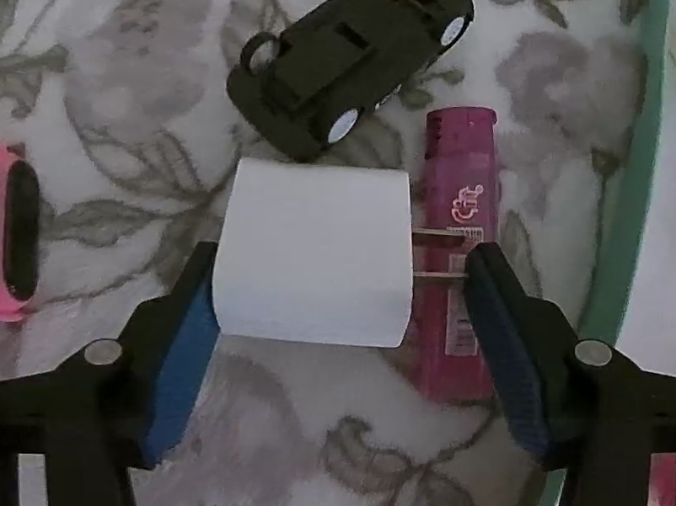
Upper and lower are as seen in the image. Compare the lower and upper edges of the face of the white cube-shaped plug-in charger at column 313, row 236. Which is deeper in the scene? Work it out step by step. Normal (right, down, forward): (0.01, -0.40, -0.92)
Result: The upper edge.
